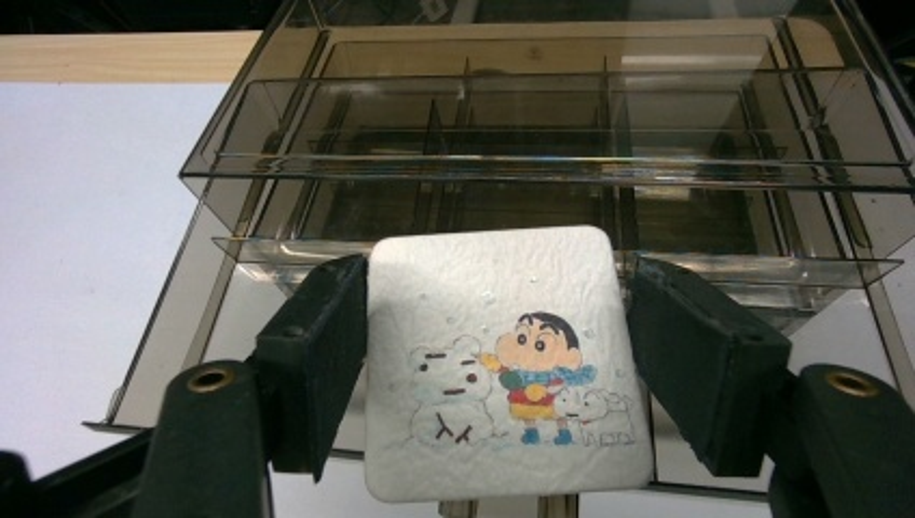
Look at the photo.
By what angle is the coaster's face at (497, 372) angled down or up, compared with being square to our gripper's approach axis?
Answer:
Up by 42°
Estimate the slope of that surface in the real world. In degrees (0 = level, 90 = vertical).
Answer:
8°
